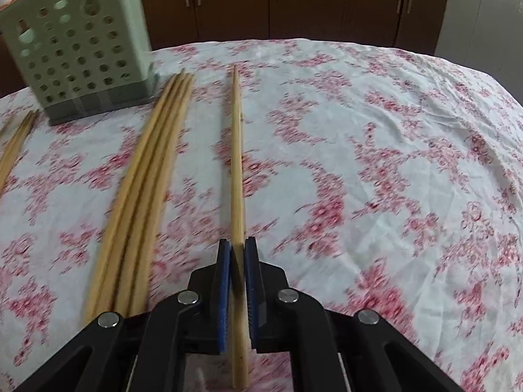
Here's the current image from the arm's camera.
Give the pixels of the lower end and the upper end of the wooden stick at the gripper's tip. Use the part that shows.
x=239, y=389 and x=236, y=65
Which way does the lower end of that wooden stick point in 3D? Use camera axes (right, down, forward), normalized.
x=0.06, y=0.82, z=-0.57
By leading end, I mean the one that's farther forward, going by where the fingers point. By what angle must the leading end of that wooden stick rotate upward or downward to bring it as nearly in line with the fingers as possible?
turn it 37 deg down
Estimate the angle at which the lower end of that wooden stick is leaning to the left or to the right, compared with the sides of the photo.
1 deg right
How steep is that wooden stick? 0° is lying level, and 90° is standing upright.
1 deg
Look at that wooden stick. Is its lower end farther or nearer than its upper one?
nearer
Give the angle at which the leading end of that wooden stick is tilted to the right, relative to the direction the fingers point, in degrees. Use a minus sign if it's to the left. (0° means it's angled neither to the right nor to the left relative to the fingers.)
-1
